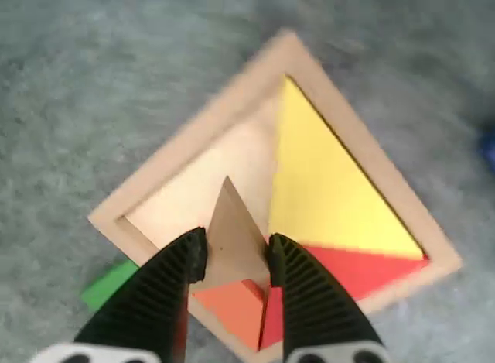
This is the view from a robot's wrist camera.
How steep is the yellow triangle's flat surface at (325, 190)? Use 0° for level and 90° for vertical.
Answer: 2°.
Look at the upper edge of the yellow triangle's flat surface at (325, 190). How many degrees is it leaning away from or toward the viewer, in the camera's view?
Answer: Toward by 28°.
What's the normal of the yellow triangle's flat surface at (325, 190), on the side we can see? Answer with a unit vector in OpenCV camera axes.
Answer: [-0.09, 0.44, -0.89]
